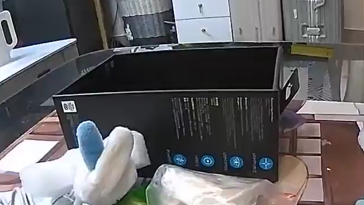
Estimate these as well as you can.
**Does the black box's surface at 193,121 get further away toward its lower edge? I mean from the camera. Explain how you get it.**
Normal (right, down, forward): [-0.28, 0.38, -0.88]
Result: yes

